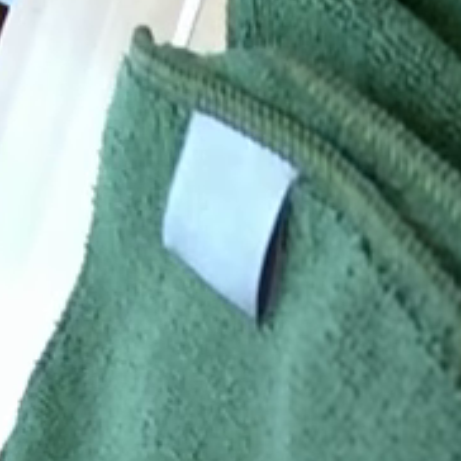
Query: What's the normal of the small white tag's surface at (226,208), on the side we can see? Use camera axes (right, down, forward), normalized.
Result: (-0.87, -0.09, -0.49)
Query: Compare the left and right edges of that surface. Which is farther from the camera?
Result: Left.
